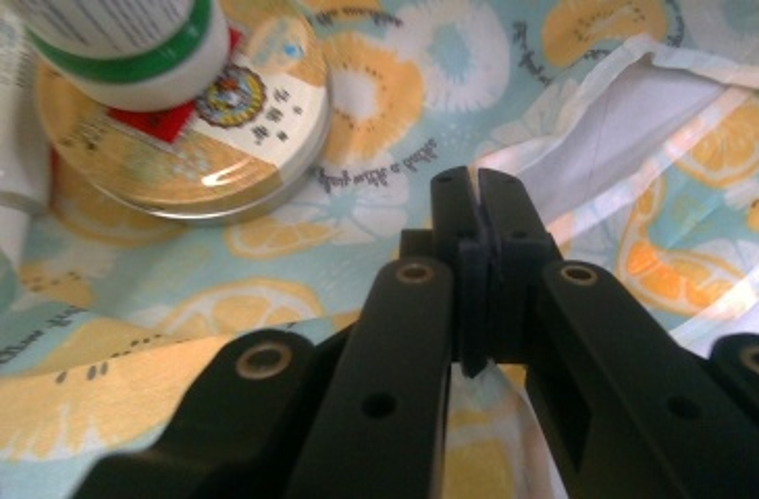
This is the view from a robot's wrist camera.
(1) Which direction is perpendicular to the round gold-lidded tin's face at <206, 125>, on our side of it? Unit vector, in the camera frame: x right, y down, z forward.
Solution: [0.03, -0.21, -0.98]
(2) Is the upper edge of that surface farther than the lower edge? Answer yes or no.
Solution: Yes.
